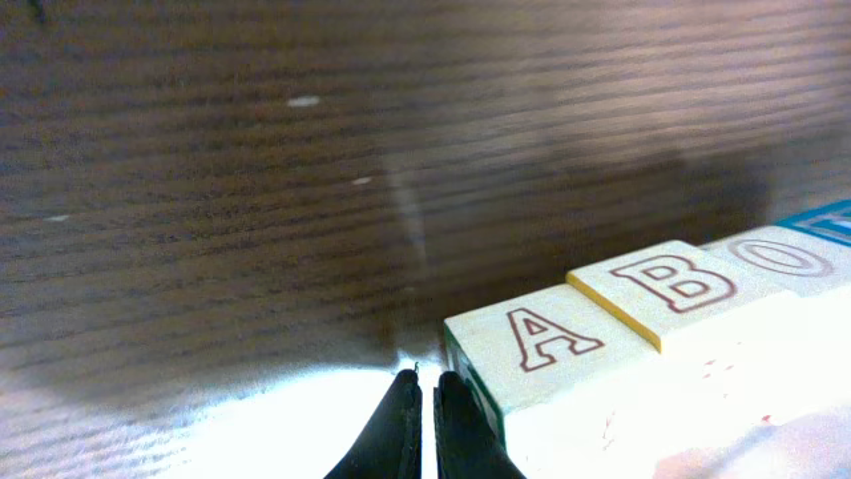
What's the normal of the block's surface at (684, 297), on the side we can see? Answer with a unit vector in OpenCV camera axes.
x=-0.17, y=-0.90, z=-0.41
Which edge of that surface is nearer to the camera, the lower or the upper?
The lower edge.
